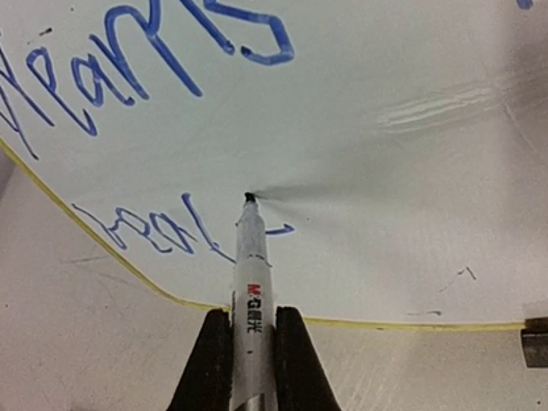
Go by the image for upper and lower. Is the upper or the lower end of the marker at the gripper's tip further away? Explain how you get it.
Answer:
Ends: upper (252, 194); lower (254, 410)
Axis, lower to upper (right, down, forward): x=-0.05, y=-0.54, z=0.84
Result: Upper.
